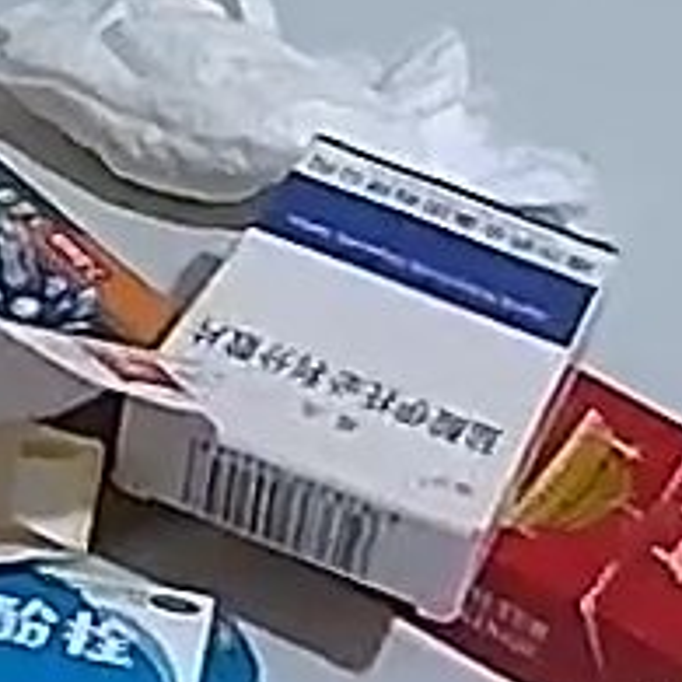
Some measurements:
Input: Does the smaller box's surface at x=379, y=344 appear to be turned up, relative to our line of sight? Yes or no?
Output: Yes.
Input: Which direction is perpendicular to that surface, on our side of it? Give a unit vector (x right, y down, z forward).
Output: [0.17, -0.75, -0.64]
